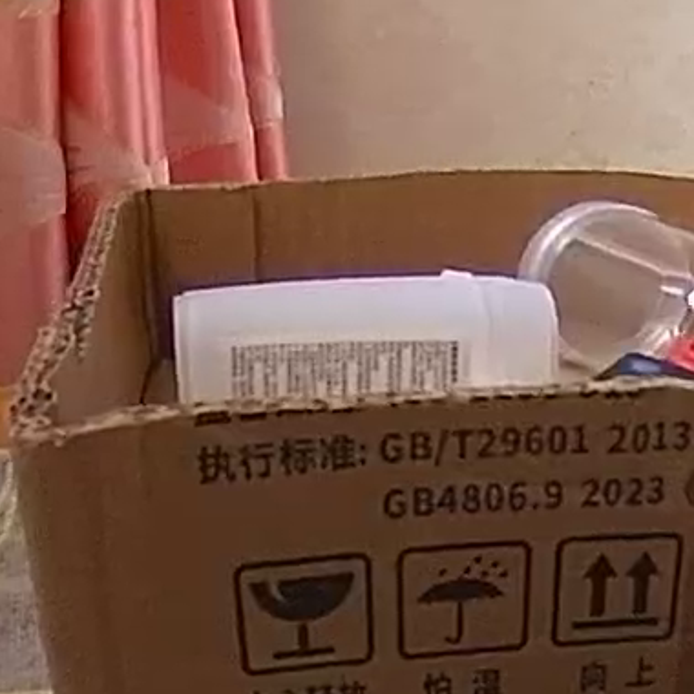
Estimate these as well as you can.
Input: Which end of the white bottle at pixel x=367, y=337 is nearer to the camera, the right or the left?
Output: the left end
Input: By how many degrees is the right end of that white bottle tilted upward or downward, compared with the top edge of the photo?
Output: 4 degrees upward
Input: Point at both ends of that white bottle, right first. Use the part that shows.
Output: x=563, y=330 and x=172, y=355
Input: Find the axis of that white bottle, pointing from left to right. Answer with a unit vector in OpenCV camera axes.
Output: (0.99, -0.06, 0.13)
